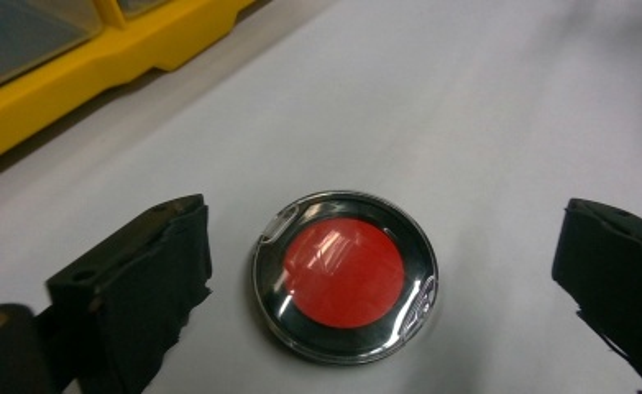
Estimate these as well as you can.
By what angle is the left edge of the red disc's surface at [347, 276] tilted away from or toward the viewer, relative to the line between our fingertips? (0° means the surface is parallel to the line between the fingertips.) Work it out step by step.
Normal (right, down, forward): (0.05, -0.58, -0.81)
Line between the fingertips: (1.00, 0.00, -0.08)
Result: 6° toward the viewer
